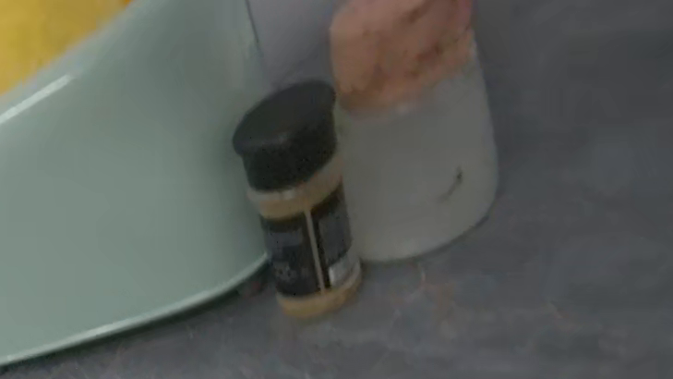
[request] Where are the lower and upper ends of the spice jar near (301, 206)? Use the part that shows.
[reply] (318, 315) and (283, 88)
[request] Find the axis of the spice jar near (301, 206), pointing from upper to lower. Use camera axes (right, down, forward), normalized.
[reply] [0.21, 0.83, 0.52]
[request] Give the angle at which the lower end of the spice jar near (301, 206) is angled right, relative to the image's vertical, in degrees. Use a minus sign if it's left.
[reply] 9
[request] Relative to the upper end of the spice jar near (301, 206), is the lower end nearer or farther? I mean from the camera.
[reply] farther
